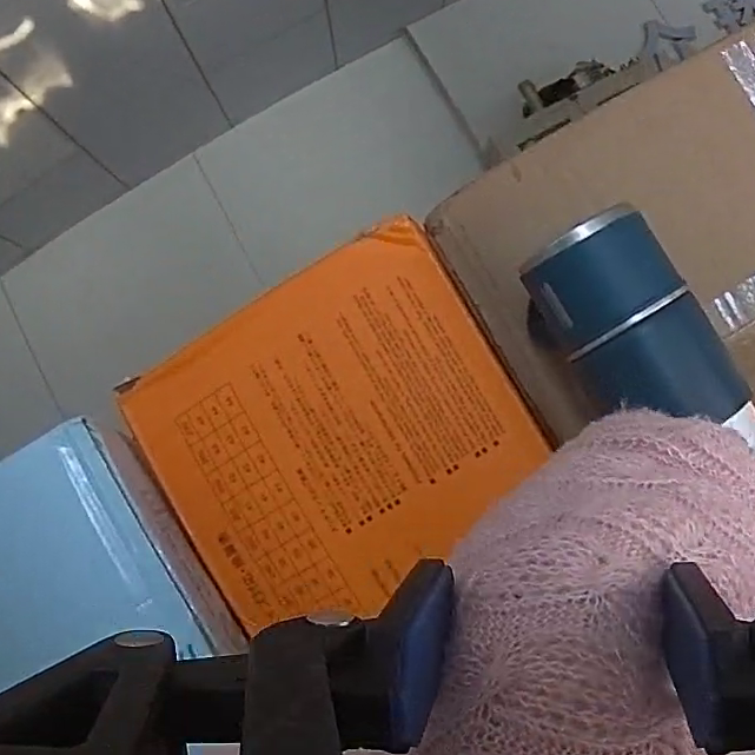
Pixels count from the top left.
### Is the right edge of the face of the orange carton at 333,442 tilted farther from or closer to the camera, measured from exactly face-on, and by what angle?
14° closer

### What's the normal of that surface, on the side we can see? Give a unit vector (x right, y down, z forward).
(-0.20, 0.01, -0.98)

